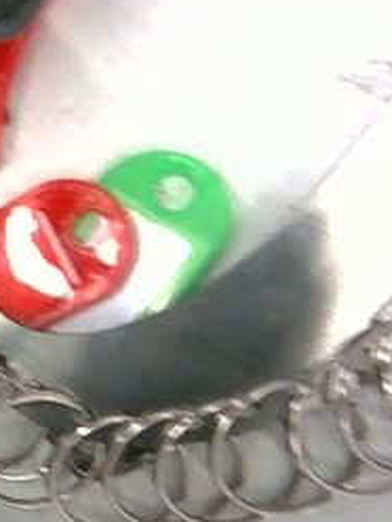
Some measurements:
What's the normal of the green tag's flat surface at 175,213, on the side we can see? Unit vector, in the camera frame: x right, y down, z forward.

[-0.04, 0.07, -1.00]

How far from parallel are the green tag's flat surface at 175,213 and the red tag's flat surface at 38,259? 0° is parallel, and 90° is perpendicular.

4 degrees

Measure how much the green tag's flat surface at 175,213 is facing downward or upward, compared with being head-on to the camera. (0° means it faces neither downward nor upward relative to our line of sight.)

2 degrees down

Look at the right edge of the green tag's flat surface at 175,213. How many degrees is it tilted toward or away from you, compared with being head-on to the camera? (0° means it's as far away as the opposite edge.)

3 degrees toward

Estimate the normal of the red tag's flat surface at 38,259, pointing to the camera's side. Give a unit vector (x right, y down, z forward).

[-0.07, 0.01, -1.00]

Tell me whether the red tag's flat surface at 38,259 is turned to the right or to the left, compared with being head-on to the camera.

left

